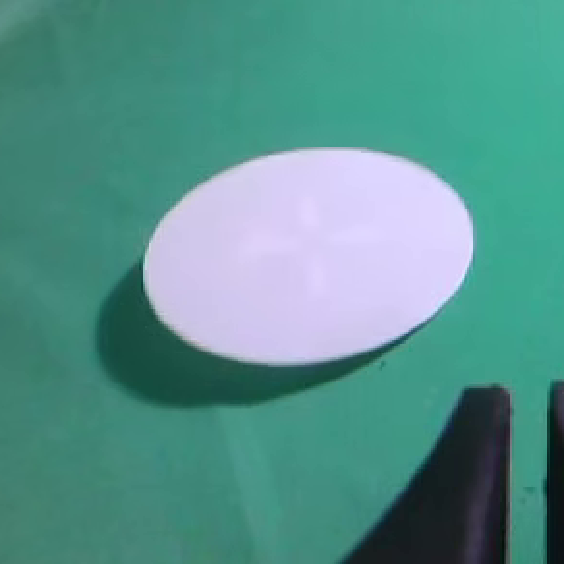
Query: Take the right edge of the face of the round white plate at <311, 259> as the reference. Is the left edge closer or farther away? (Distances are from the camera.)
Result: farther away
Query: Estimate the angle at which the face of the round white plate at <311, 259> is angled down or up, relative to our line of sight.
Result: up by 48 degrees
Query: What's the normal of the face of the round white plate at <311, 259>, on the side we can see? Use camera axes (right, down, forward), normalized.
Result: x=-0.19, y=-0.72, z=-0.67
